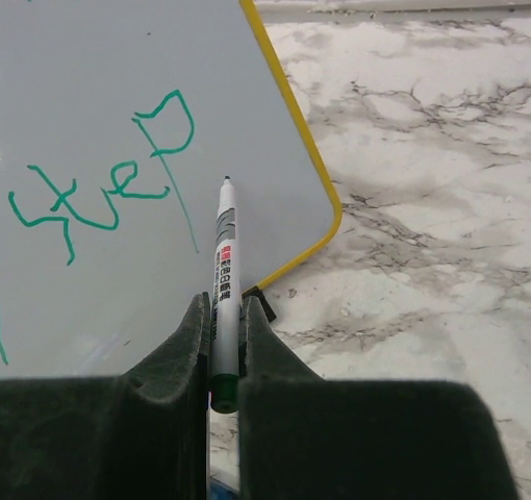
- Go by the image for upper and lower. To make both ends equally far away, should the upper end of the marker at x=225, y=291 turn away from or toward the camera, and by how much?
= turn it toward the camera by 57°
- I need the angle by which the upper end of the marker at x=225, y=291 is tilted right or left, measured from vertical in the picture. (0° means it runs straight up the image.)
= 0°
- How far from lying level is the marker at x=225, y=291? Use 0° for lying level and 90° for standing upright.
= 29°
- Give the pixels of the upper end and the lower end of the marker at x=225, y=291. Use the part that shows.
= x=226, y=176 and x=225, y=413
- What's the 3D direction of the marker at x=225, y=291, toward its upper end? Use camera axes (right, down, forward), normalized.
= [-0.08, -0.55, 0.83]
